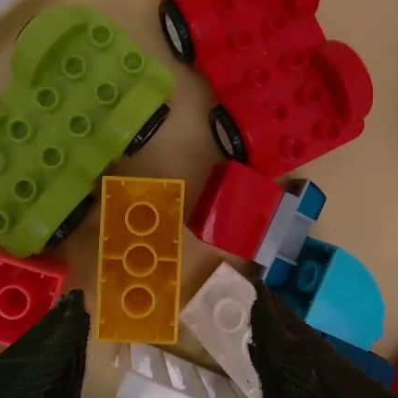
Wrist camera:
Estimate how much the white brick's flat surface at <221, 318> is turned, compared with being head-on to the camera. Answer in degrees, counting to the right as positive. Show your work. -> Normal (right, down, forward): x=-0.29, y=-0.29, z=-0.91
Result: -14
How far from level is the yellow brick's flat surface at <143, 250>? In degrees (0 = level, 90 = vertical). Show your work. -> Normal (right, down, forward): x=0.09, y=0.03, z=-1.00
Up: x=0.16, y=0.06, z=-0.99
Result: 4°
